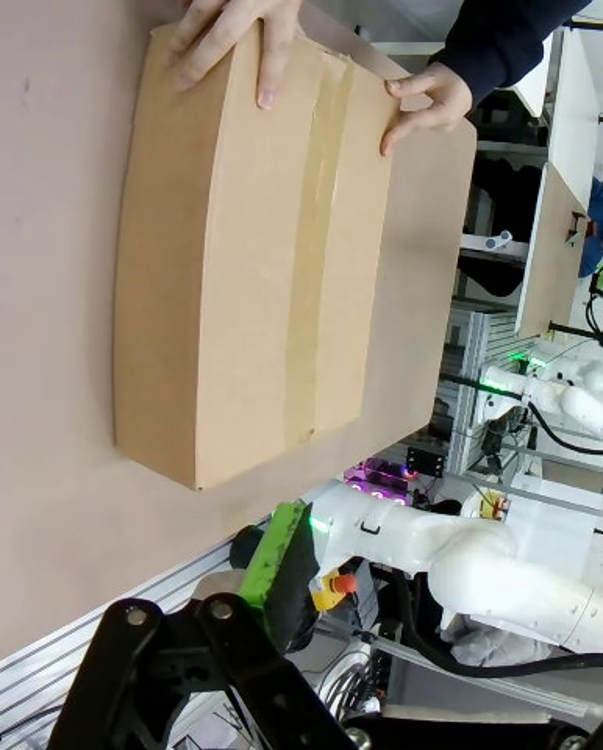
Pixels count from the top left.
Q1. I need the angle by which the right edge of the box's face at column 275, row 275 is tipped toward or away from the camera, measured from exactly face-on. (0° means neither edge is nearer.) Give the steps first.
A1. Normal (right, down, forward): (0.81, 0.21, -0.55)
Result: 52° away from the camera

